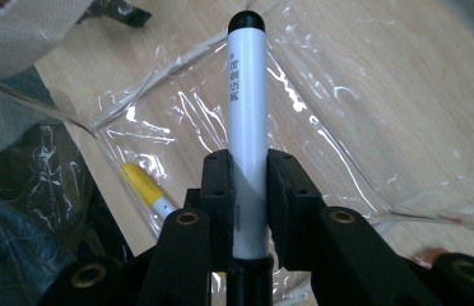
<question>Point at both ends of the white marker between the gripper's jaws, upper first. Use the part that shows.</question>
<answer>(247, 11) and (250, 258)</answer>
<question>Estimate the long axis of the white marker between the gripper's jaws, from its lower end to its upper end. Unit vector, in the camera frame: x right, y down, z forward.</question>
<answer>x=-0.01, y=-0.99, z=0.11</answer>
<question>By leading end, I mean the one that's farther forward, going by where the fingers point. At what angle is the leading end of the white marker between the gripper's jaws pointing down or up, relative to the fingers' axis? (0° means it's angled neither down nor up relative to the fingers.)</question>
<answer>up by 66 degrees</answer>
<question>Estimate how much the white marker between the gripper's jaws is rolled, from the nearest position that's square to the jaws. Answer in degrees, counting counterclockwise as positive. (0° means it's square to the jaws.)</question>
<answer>0</answer>
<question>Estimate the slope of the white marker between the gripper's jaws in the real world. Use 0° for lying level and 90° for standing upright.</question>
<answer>1 degree</answer>
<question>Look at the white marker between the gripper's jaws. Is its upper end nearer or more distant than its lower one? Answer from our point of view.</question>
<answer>more distant</answer>
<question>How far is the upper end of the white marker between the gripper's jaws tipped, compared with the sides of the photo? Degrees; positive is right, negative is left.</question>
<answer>-1</answer>
